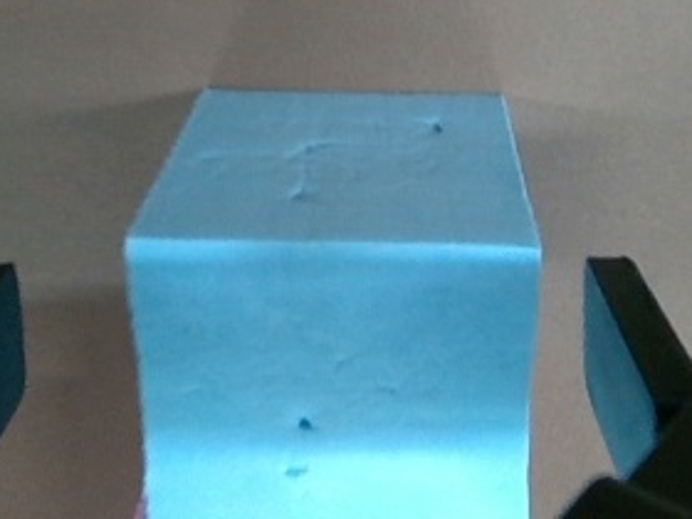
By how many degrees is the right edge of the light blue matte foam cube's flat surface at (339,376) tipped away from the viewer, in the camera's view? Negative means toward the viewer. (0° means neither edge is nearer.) -3
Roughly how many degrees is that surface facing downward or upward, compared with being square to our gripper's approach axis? Downward by 5°.
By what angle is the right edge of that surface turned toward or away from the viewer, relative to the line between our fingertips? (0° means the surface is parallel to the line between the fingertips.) Toward the viewer by 2°.
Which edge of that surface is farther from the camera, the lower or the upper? The lower edge.
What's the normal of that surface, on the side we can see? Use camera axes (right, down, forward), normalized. (-0.04, 0.51, -0.86)
